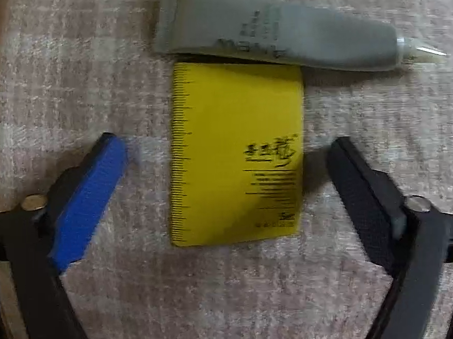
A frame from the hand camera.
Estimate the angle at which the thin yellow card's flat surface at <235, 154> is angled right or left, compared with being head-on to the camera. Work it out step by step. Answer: Normal (right, down, forward): (0.01, 0.17, -0.98)
Result: 2° right.
